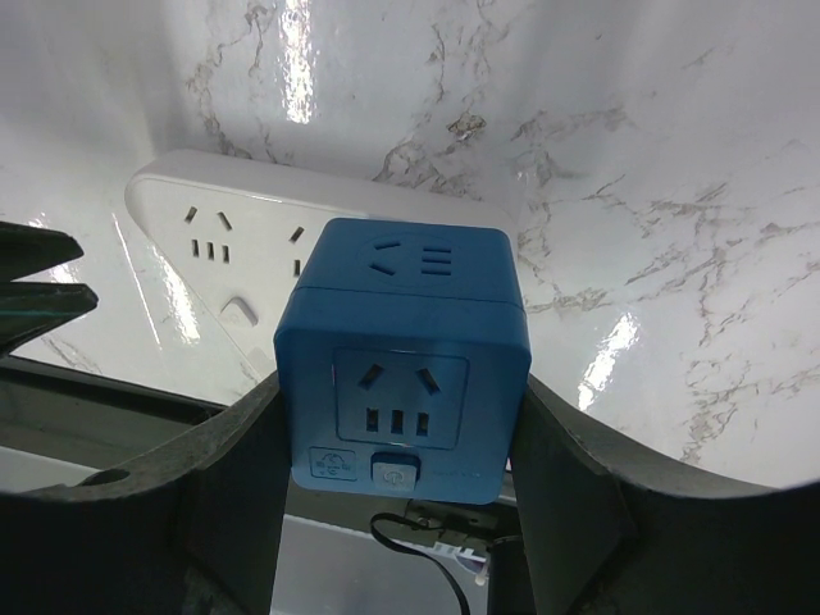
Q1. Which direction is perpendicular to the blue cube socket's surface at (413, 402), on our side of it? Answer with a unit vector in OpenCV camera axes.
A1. (-0.05, 0.53, -0.85)

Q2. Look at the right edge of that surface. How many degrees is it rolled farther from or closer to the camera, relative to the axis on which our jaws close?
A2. Closer by 3°.

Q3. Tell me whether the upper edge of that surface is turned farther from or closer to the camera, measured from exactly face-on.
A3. Closer.

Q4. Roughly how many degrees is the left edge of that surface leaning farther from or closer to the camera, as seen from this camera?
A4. Farther by 4°.

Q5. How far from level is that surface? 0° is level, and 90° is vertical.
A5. 13°.

